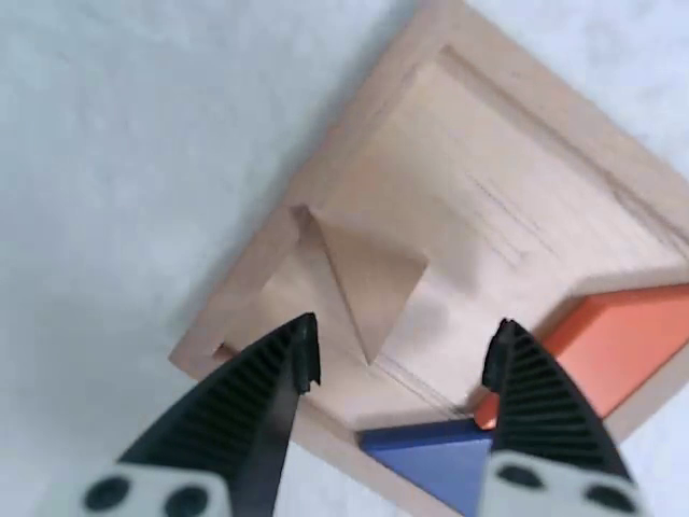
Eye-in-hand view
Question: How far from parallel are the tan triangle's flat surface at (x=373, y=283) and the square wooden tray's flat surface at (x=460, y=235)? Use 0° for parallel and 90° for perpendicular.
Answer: 2 deg

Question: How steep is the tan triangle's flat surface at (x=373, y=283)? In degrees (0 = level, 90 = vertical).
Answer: 3 deg

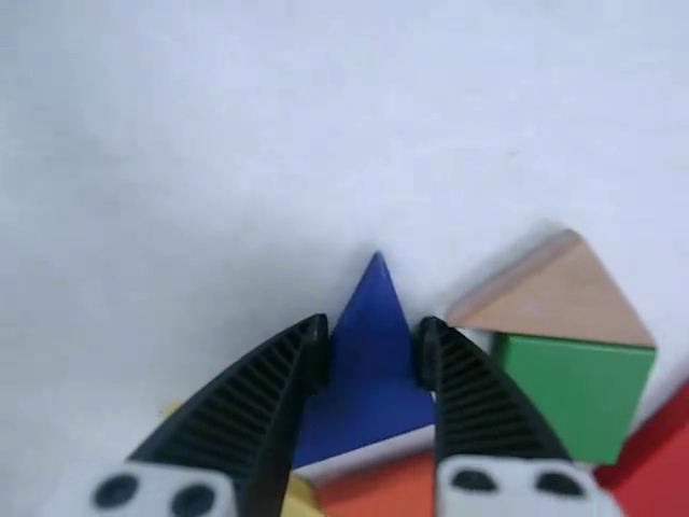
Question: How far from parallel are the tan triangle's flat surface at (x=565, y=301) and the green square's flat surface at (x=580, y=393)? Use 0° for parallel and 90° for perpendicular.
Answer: 1 deg

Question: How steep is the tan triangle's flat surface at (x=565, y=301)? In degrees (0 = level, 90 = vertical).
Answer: 3 deg

